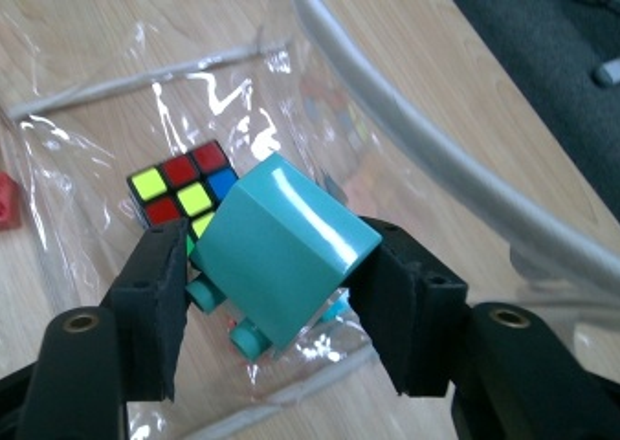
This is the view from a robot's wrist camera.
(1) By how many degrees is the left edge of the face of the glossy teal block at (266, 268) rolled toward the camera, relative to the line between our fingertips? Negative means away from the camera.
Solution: -29
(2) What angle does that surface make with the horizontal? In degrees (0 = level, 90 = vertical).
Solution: 45°
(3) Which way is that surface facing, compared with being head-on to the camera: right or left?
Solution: left
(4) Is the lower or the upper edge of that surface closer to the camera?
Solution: upper
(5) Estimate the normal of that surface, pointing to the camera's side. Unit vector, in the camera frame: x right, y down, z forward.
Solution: x=-0.31, y=0.16, z=-0.94
